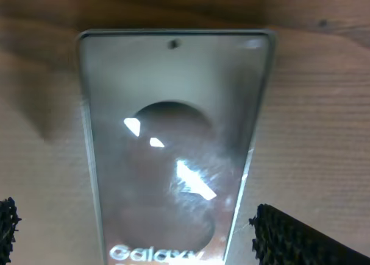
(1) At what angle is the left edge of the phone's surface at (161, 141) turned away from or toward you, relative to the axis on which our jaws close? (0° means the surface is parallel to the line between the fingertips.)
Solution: 2 degrees away
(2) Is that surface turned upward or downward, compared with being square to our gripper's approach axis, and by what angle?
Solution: 1 degree down
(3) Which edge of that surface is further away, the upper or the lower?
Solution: Lower
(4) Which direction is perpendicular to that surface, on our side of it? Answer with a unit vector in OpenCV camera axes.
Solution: [0.13, 0.45, -0.88]
